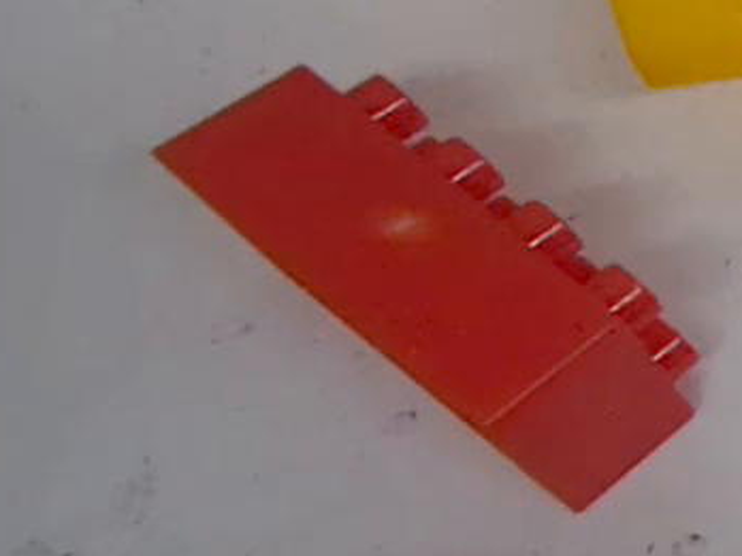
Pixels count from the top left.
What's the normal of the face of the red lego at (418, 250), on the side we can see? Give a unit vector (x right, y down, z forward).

[-0.38, -0.48, -0.79]

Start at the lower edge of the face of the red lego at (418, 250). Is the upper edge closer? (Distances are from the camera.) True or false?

false

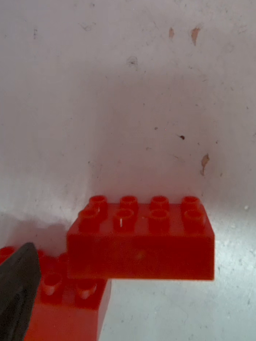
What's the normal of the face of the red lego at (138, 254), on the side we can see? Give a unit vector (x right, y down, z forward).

[-0.14, 0.28, -0.95]

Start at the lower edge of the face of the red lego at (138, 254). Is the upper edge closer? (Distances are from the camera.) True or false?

true

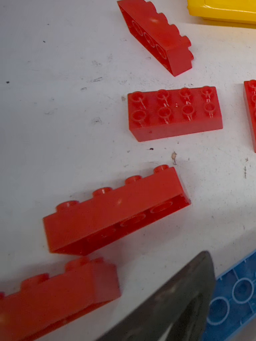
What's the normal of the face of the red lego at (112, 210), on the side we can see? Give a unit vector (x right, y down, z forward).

[-0.31, -0.35, -0.88]

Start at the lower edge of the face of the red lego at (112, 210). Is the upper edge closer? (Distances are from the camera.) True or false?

false

